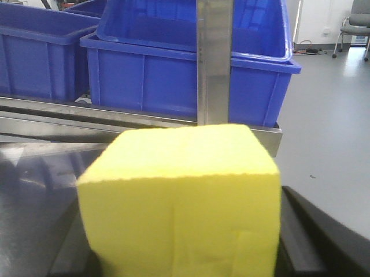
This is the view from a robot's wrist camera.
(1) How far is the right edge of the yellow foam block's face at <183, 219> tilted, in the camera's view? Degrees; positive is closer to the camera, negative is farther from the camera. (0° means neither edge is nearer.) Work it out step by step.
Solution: Normal (right, down, forward): (-0.01, 0.40, -0.92)
Result: 1
